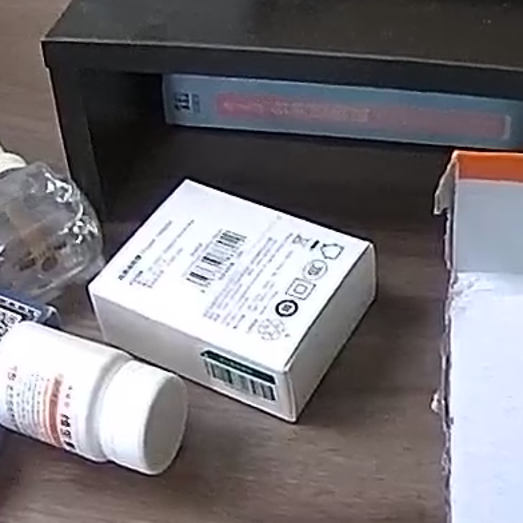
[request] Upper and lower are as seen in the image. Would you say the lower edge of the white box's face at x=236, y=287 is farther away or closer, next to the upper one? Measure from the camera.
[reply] Closer
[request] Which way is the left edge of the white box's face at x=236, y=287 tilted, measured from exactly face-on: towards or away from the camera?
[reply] Away
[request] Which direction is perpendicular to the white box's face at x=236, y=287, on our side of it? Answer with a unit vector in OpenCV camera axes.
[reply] x=-0.12, y=-0.71, z=-0.69
